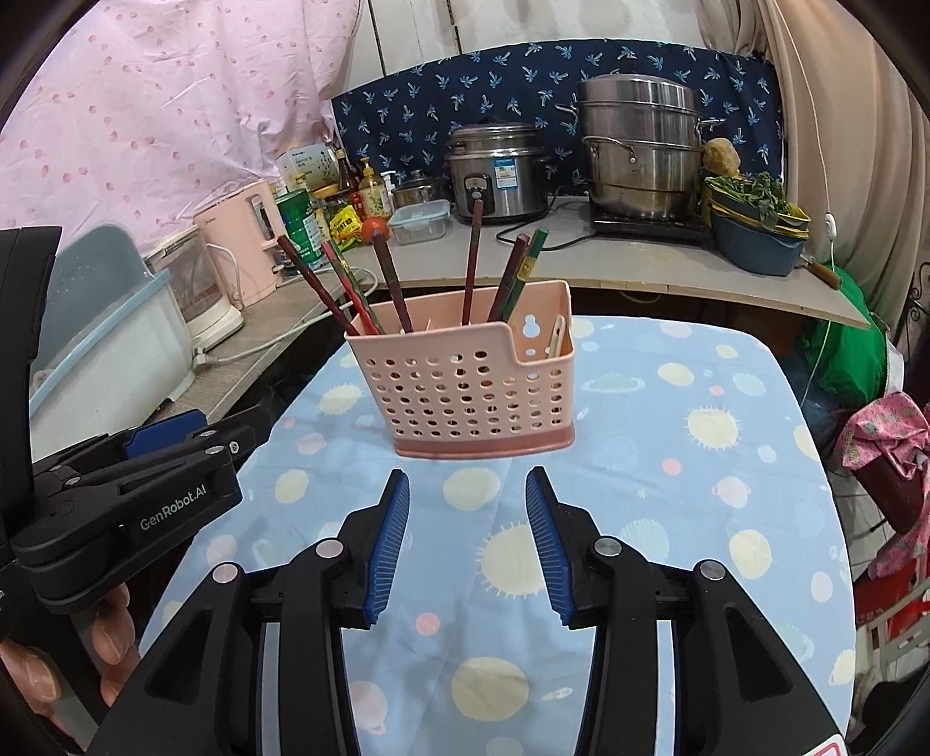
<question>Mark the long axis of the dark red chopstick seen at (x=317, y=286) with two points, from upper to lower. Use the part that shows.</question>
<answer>(x=279, y=236) and (x=356, y=337)</answer>
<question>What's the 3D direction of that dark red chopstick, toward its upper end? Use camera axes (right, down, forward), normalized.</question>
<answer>[-0.48, -0.71, -0.51]</answer>
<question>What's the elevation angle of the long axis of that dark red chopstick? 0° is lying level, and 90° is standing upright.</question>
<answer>71°</answer>
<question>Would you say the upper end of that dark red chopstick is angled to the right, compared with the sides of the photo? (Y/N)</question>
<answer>N</answer>
